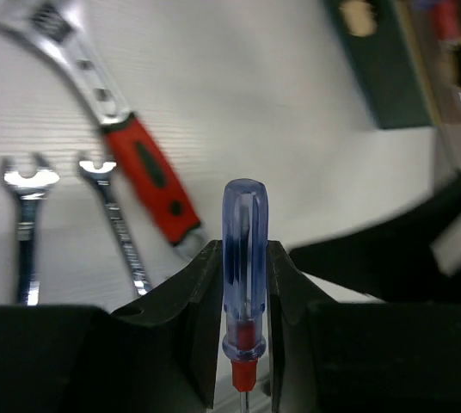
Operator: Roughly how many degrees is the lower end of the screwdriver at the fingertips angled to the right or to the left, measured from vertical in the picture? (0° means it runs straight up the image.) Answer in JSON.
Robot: {"direction": "none", "degrees": 0}
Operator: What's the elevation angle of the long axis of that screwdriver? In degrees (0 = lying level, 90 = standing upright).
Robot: 9 degrees.
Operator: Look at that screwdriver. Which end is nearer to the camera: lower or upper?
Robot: The upper end.
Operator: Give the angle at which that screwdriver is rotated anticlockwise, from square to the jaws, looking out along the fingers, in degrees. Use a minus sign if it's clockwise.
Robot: -2
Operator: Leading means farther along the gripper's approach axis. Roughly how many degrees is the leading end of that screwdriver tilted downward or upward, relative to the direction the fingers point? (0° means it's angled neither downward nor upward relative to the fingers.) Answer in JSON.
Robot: {"direction": "up", "degrees": 57}
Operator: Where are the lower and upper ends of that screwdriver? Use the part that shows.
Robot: (243,412) and (244,179)
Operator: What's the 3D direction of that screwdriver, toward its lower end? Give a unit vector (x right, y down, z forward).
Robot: (0.01, 0.96, 0.29)
